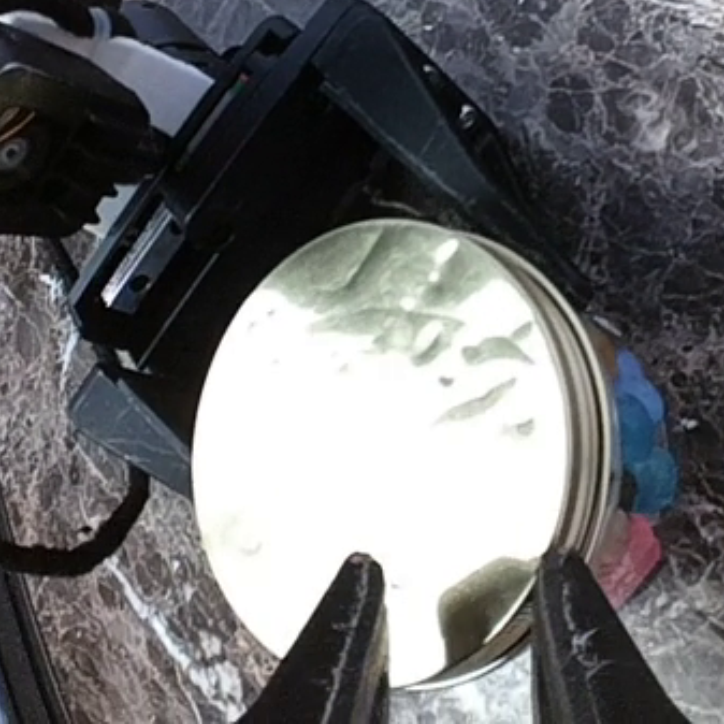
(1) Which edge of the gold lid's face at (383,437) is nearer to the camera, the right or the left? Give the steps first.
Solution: Normal (right, down, forward): x=-0.60, y=-0.17, z=-0.78
Result: Right
